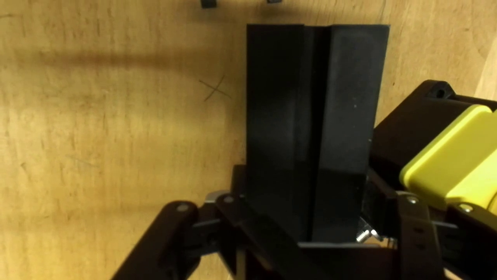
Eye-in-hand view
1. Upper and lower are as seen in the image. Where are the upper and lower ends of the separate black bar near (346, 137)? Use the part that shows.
(359, 25) and (334, 245)
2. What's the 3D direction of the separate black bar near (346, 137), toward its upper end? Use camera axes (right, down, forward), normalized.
[-0.01, -0.95, -0.33]
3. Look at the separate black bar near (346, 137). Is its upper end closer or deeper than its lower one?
Closer
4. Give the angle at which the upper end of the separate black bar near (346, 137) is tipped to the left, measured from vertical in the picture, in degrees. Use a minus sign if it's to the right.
-6
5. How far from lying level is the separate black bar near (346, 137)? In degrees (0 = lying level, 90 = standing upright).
3°
